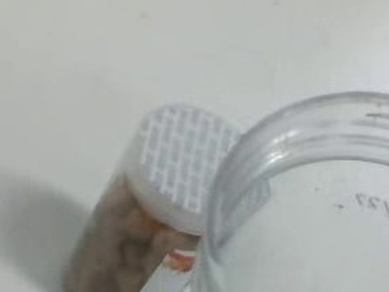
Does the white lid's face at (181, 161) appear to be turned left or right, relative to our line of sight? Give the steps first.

Normal (right, down, forward): [0.43, -0.59, -0.69]
Result: Right

